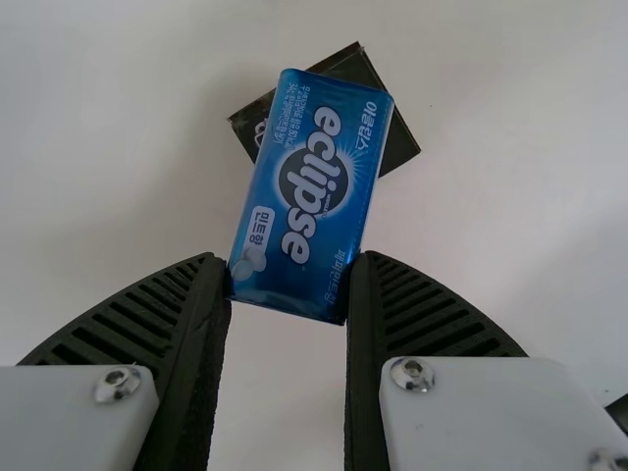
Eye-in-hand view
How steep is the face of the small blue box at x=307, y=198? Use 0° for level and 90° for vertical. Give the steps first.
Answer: Normal (right, down, forward): x=0.04, y=-0.04, z=-1.00
Up: x=0.06, y=0.11, z=-0.99
Result: 9 deg
